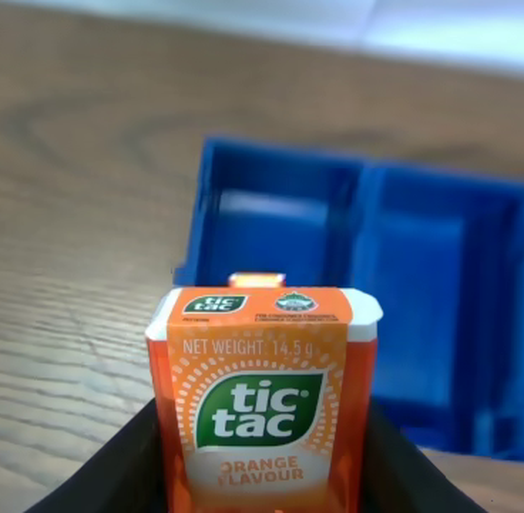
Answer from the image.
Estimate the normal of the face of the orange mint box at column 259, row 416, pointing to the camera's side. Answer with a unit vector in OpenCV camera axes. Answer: x=0.00, y=0.27, z=-0.96
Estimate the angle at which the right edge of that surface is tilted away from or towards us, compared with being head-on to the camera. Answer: 1 deg towards
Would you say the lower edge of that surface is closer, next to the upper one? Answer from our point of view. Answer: no
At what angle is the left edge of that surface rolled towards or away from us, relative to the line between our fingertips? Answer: 3 deg towards
